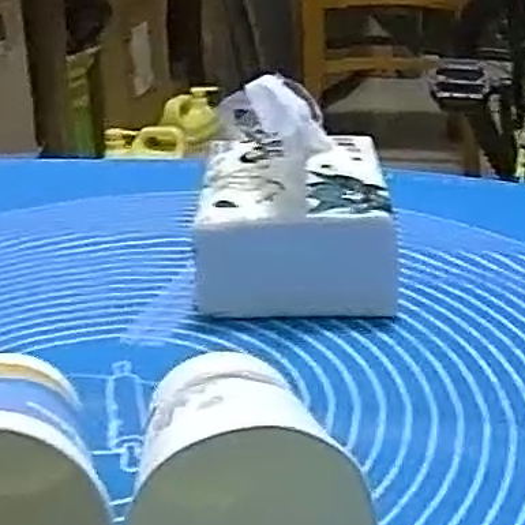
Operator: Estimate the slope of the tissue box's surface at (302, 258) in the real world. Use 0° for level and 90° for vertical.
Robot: 88°.
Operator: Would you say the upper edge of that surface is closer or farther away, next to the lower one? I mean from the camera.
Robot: Closer.
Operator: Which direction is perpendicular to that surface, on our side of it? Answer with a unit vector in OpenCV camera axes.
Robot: (-0.02, 0.34, -0.94)
